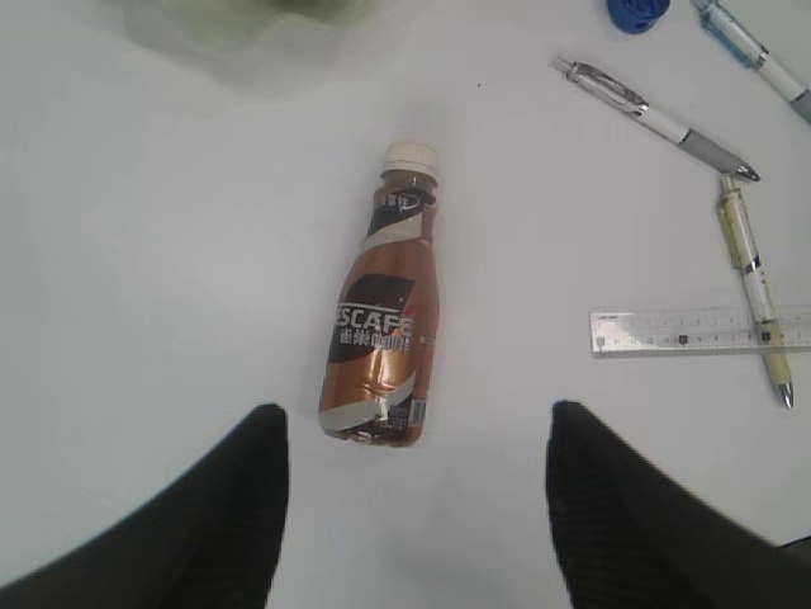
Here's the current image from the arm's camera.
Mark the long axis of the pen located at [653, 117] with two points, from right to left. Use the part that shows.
[756, 182] and [556, 56]
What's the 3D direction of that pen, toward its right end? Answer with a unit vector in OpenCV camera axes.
[0.85, 0.53, 0.04]
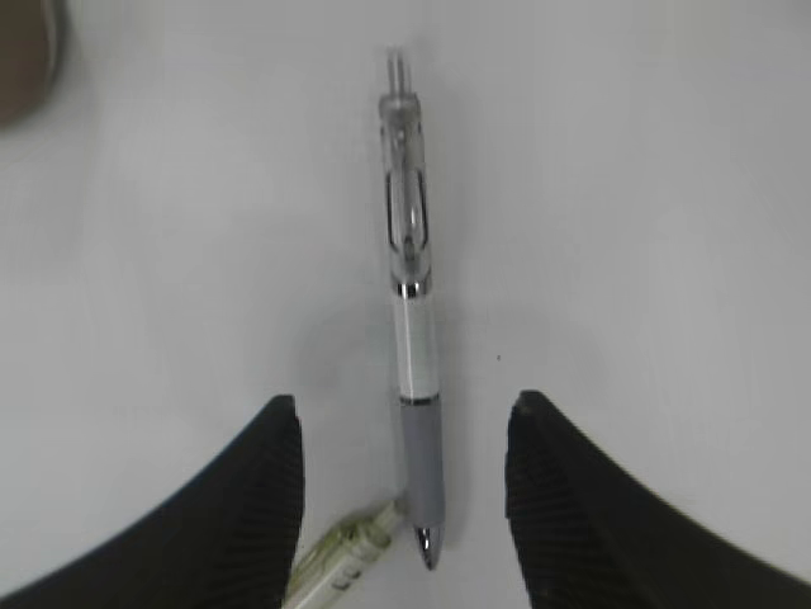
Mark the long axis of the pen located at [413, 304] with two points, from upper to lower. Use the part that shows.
[398, 49] and [430, 569]
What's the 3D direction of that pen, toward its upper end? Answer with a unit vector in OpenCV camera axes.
[-0.06, -0.98, -0.21]
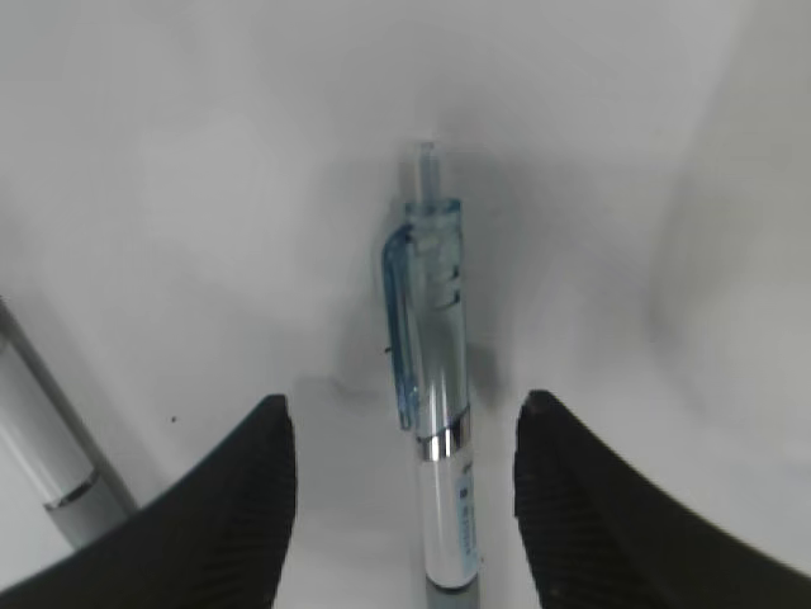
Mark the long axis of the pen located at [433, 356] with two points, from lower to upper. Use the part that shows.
[449, 589] and [418, 144]
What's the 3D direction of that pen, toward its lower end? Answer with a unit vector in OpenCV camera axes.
[0.08, 0.95, 0.31]
